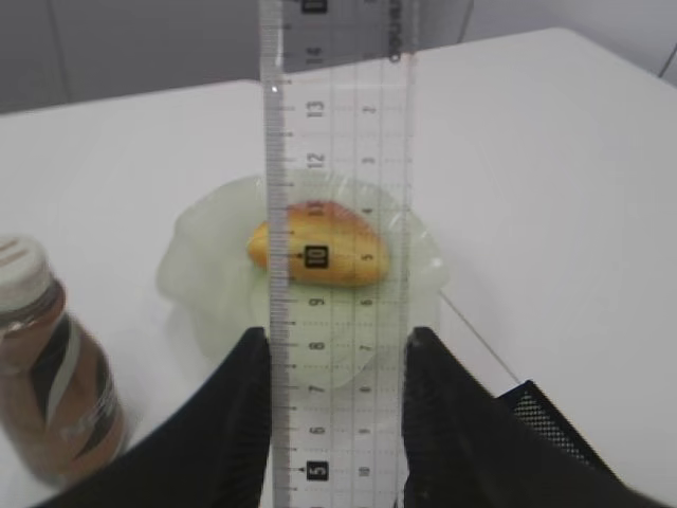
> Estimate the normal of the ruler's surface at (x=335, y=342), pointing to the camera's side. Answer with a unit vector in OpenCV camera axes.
[0.00, 0.22, -0.98]
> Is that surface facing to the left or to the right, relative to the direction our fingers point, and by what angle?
To the left by 2 degrees
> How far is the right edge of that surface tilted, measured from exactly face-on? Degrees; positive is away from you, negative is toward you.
-1
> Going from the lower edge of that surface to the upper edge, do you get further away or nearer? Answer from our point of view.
Nearer
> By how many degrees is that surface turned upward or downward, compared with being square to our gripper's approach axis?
Upward by 14 degrees
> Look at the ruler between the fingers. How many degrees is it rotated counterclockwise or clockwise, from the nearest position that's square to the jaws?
0 degrees
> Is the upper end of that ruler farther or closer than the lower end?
Closer
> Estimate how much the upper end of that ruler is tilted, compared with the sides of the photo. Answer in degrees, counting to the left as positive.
0
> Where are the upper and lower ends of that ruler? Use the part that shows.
(x=336, y=0) and (x=338, y=507)
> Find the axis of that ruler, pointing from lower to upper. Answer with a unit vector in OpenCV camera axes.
[0.00, -0.97, -0.25]
